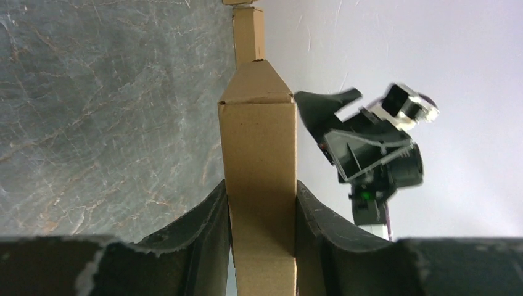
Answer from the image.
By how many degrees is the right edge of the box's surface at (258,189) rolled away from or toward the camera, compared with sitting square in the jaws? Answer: Away by 1 degree.
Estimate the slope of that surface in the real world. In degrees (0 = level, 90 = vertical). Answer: 75 degrees.
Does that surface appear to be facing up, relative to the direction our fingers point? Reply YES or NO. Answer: YES
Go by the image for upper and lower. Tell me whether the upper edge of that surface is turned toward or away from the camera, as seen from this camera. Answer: Toward.
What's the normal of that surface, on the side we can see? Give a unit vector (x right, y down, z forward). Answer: (0.01, 0.35, -0.94)
